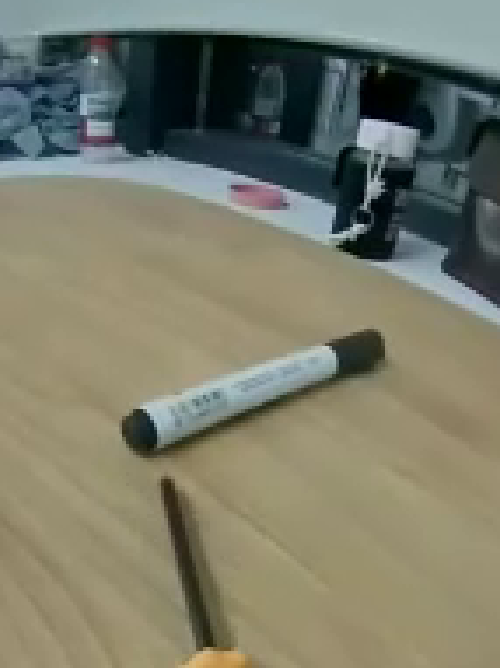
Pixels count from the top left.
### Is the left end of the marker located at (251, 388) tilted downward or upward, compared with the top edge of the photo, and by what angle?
21 deg downward

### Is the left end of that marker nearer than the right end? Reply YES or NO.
YES

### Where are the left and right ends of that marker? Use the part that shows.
(124, 438) and (383, 341)

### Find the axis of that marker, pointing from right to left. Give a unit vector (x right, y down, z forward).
x=-0.73, y=0.21, z=-0.66

